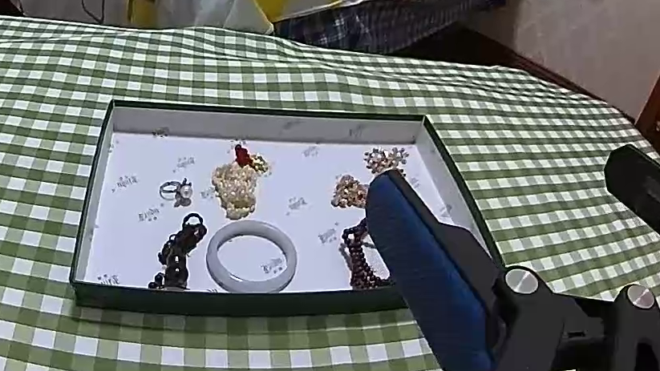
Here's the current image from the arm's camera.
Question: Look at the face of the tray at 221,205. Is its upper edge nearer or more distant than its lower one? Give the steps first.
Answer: Normal (right, down, forward): [0.25, -0.70, -0.67]
Result: more distant

